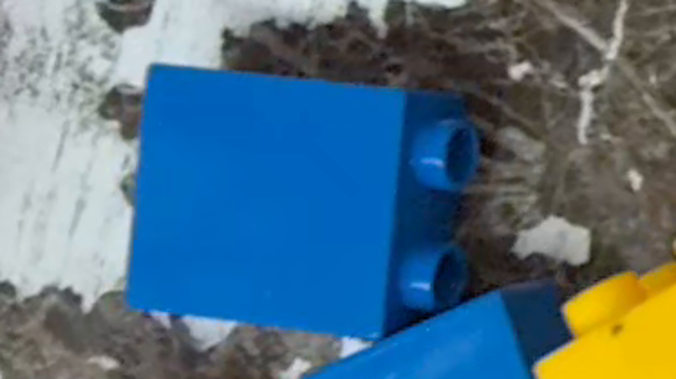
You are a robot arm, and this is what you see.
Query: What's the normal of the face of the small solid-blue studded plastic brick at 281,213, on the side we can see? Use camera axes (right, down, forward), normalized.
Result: (-0.57, 0.01, -0.82)
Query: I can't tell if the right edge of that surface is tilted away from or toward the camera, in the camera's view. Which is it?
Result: Toward.
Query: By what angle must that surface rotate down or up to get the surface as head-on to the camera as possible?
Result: Turn it up by 2°.
